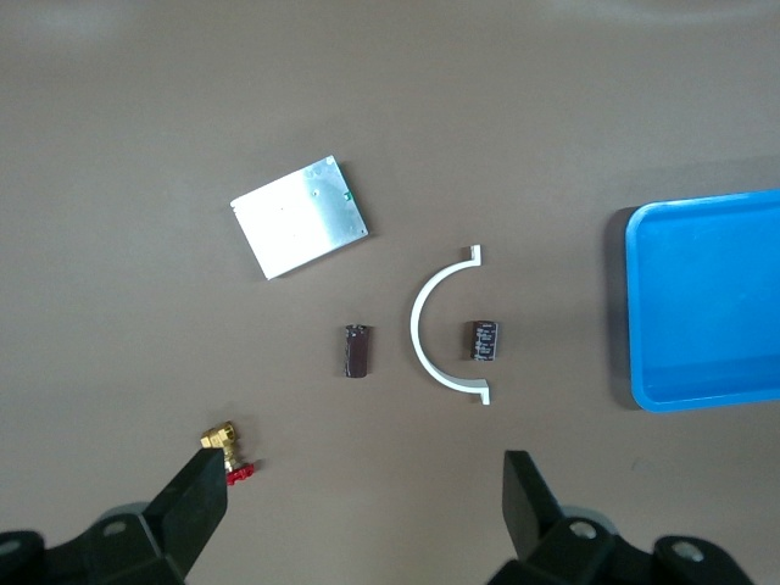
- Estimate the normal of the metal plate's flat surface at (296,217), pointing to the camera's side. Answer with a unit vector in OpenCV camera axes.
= [0.03, 0.12, -0.99]
